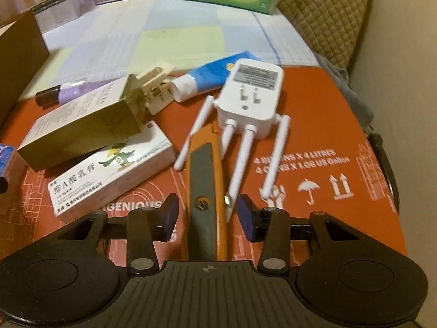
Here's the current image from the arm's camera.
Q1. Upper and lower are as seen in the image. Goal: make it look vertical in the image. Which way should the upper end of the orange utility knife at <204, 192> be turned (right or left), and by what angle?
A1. turn it 3 degrees right

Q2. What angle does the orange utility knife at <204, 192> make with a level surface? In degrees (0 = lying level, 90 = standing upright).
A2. 16 degrees

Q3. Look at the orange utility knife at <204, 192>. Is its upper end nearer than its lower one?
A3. no

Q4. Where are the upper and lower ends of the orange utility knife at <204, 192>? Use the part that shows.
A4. <201, 122> and <208, 261>

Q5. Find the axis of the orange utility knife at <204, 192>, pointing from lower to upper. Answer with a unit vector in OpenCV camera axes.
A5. [-0.08, -0.71, 0.70]

